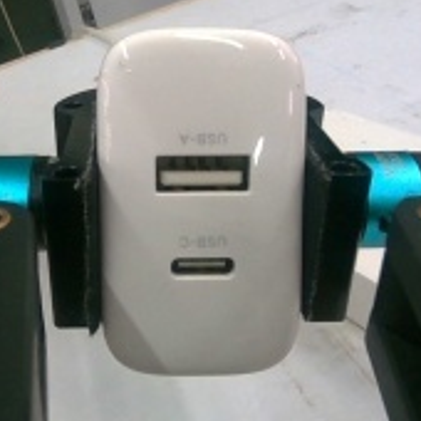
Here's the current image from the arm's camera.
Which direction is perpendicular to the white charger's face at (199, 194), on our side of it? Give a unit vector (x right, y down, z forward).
x=0.07, y=0.19, z=-0.98
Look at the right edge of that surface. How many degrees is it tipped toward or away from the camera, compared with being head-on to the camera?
3° away from the camera
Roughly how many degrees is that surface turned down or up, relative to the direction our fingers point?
12° up
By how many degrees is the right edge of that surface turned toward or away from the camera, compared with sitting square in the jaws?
4° toward the camera
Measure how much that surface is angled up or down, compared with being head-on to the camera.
9° down
